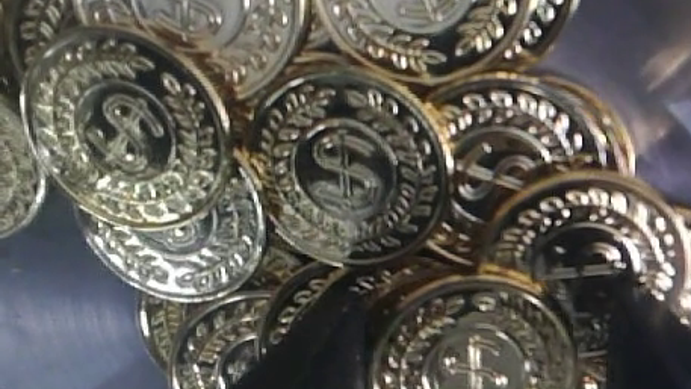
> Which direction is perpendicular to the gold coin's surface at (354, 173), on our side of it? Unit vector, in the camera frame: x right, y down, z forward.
[-0.26, 0.34, -0.90]
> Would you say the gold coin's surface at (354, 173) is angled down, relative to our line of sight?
Yes
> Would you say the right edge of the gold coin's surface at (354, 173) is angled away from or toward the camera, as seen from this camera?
Toward
